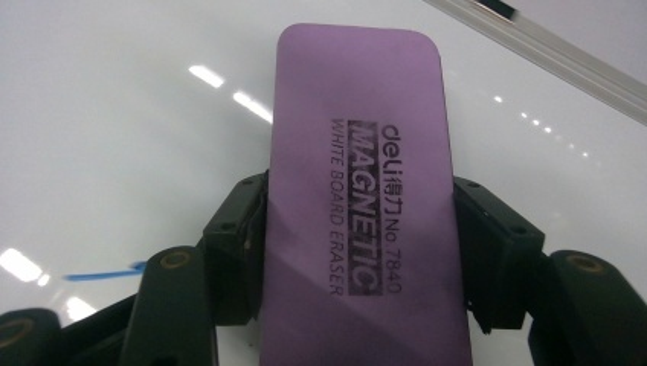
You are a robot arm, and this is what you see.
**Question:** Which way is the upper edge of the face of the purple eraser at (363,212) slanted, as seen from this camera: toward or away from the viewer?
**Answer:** away

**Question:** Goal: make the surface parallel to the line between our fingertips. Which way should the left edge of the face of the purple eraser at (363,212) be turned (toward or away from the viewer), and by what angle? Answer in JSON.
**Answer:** {"turn": "away", "degrees": 3}

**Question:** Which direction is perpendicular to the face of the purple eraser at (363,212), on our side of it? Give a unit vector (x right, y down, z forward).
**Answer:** (0.07, -0.23, -0.97)

